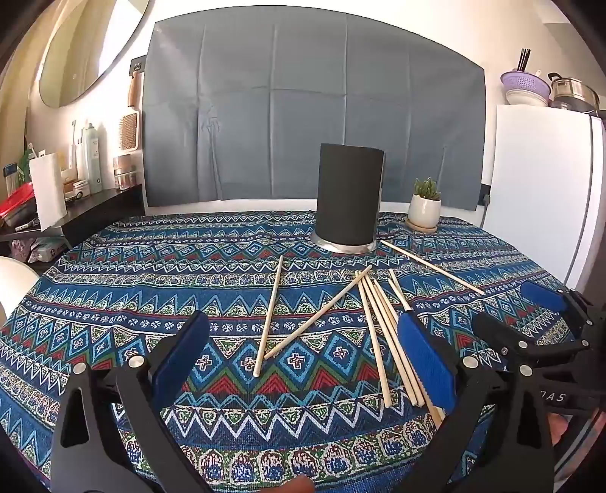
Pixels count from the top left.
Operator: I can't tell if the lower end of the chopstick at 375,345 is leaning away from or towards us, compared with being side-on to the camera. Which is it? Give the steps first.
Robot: Ends: lower 388,407; upper 359,282
Axis, upper to lower (right, down, forward): [-0.06, 0.40, -0.91]
Result: Towards us
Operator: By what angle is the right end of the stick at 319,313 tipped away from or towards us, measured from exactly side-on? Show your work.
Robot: Ends: right 371,265; left 264,358
Axis, left to right (right, down, forward): [0.63, -0.32, 0.71]
Result: Away from us by 44°
